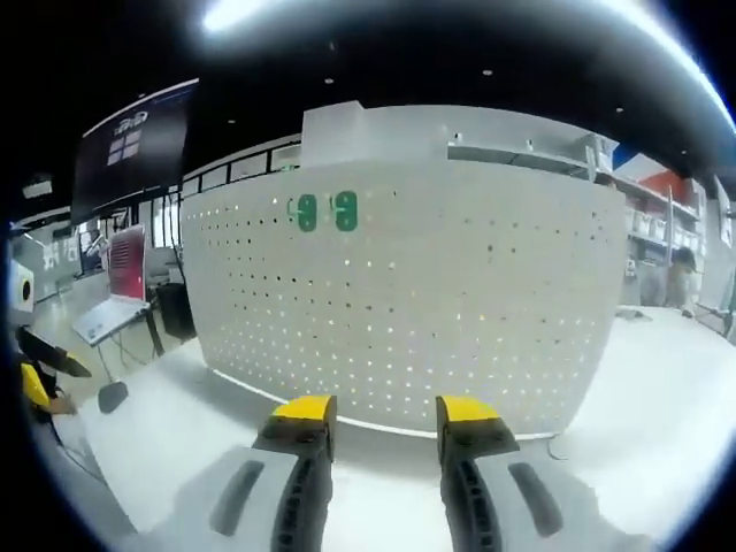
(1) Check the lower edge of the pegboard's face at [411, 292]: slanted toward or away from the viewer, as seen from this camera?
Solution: away from the viewer
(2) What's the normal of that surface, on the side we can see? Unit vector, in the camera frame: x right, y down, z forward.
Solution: x=-0.30, y=0.22, z=-0.93
